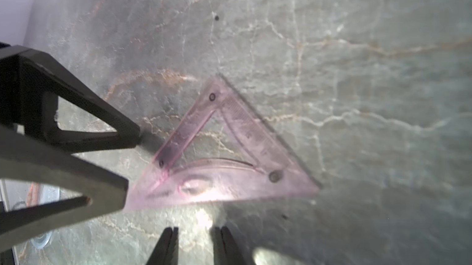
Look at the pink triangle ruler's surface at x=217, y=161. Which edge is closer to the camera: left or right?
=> Right
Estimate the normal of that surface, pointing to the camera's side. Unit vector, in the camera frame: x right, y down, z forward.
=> x=-0.46, y=-0.11, z=-0.88
